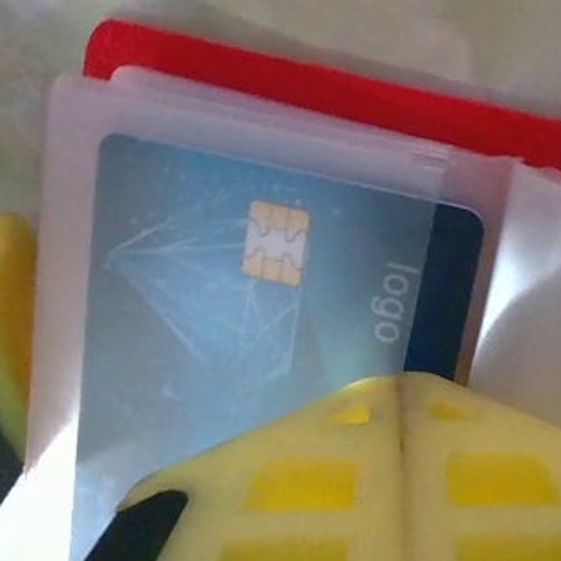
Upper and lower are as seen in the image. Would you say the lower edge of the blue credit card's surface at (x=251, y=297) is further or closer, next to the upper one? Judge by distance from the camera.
Further
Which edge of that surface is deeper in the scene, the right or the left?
The left edge
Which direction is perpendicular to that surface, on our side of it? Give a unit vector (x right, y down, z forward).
(-0.40, 0.33, -0.86)
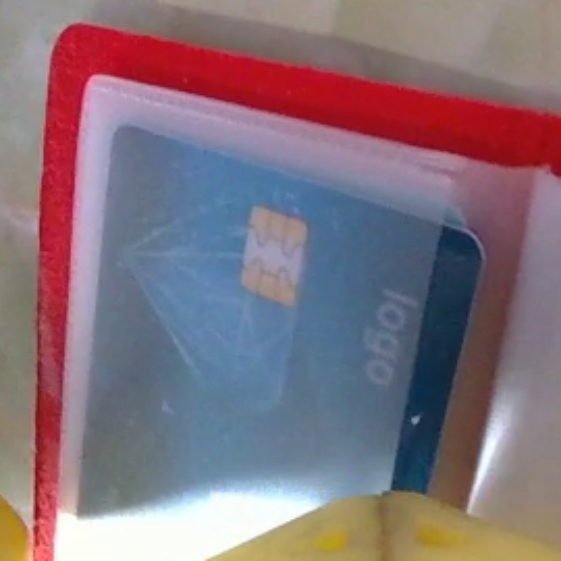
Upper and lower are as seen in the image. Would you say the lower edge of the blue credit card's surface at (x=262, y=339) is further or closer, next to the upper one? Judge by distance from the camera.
Further
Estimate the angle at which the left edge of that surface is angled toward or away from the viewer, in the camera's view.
Away from the viewer by 39°
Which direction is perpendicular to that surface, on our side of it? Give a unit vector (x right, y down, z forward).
(-0.58, 0.24, -0.78)
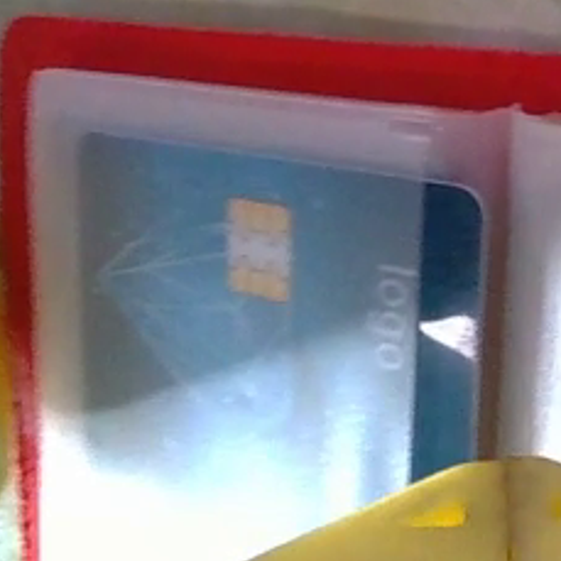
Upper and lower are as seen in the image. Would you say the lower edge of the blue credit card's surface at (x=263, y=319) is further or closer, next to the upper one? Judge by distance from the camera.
Further
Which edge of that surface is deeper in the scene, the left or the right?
The left edge
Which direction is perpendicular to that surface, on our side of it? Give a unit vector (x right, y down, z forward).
(-0.57, 0.27, -0.78)
